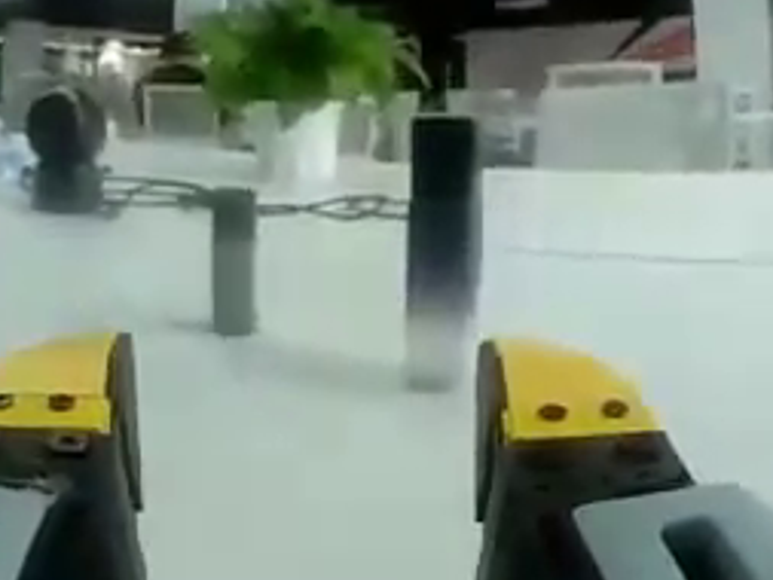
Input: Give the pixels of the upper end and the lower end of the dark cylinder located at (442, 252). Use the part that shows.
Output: (449, 117) and (432, 387)
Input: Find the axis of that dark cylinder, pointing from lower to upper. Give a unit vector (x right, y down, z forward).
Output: x=0.05, y=-0.96, z=-0.28
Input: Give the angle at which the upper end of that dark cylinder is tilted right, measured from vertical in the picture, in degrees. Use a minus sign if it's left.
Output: 4
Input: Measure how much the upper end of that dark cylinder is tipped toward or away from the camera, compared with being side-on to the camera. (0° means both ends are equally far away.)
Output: Toward the camera by 13°.
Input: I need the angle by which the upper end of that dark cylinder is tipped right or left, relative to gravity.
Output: Right by 2°.
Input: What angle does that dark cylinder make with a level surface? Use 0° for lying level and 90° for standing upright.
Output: 88°.
